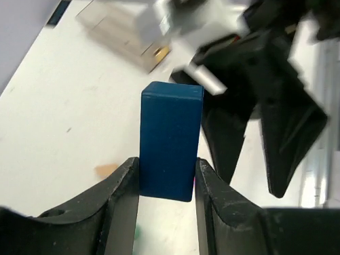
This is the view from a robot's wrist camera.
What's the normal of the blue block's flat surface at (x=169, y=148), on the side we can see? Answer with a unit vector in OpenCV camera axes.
x=-0.10, y=0.30, z=-0.95
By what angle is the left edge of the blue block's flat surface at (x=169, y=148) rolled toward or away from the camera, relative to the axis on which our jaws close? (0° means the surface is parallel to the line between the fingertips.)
4 degrees away from the camera
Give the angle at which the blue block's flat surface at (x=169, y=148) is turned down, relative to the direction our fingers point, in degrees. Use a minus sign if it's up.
-32
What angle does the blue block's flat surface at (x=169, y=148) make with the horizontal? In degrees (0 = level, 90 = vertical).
42 degrees
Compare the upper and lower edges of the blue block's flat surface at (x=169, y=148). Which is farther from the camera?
The lower edge
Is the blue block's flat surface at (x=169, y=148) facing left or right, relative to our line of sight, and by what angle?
6 degrees left
